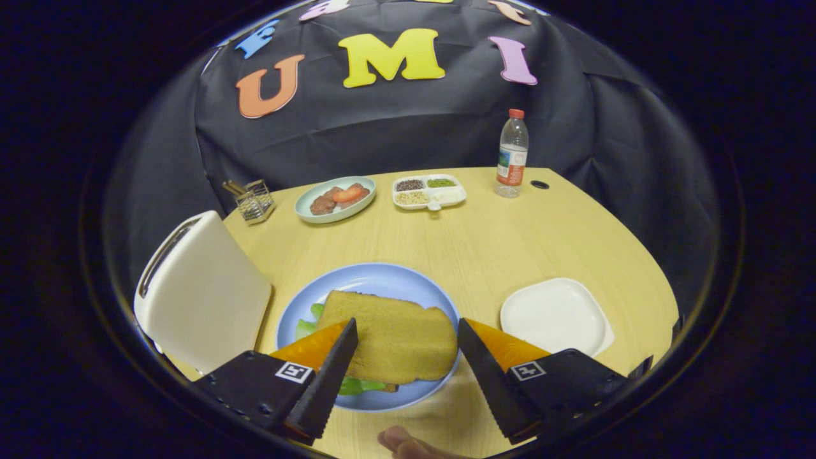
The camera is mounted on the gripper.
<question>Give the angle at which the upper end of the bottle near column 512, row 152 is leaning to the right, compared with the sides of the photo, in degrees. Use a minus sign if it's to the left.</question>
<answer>7</answer>
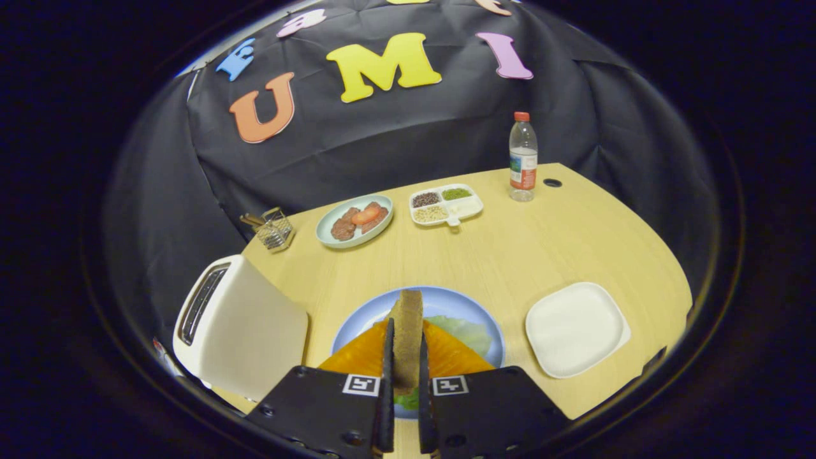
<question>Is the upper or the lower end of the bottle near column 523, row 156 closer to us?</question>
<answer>Upper</answer>
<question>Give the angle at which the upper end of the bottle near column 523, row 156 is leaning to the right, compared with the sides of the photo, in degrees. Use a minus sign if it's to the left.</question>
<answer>0</answer>
